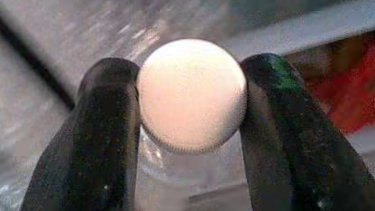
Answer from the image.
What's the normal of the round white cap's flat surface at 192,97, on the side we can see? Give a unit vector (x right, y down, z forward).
(0.01, -0.17, -0.98)
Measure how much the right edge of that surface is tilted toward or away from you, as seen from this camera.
1° away
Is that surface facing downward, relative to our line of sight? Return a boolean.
false
